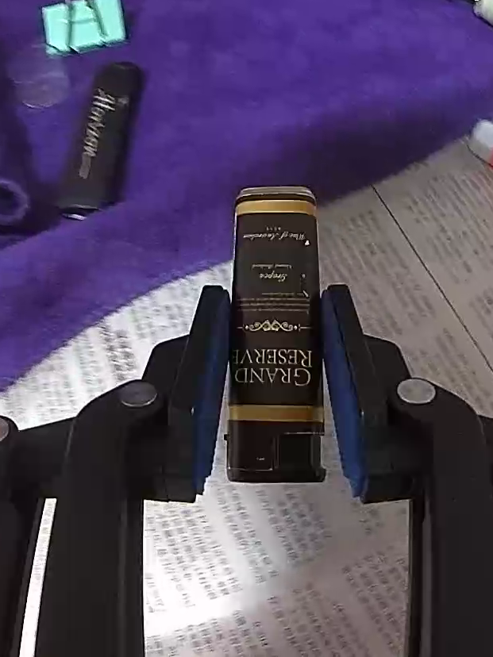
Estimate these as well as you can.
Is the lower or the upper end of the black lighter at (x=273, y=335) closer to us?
The lower end
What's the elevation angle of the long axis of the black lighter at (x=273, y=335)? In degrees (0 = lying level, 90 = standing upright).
1°
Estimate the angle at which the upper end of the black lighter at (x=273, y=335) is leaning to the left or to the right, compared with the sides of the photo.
0°
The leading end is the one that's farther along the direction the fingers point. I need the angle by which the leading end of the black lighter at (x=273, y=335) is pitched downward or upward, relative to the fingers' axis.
42° upward
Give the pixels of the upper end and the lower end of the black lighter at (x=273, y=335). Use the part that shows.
(x=272, y=186) and (x=275, y=483)
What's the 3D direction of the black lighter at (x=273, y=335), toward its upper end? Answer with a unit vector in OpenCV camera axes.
x=0.01, y=-0.97, z=0.26
